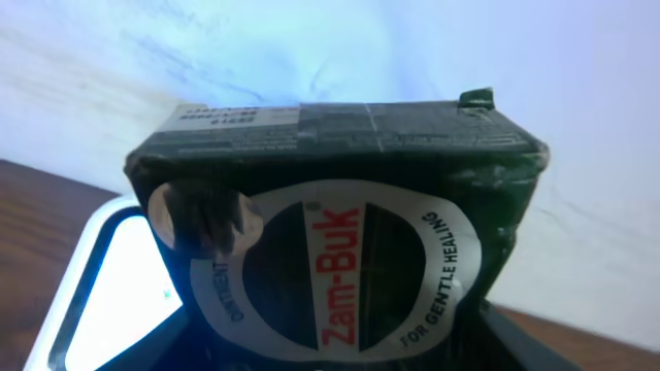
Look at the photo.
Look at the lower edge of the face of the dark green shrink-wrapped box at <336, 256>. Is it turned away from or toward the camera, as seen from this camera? away
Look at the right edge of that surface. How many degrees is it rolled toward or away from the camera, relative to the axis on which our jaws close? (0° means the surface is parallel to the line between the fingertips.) away by 2°
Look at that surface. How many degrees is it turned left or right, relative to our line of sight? right by 3°
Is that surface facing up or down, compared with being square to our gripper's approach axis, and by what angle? down by 2°
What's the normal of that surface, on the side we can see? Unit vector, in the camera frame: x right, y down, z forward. x=0.03, y=0.45, z=-0.89
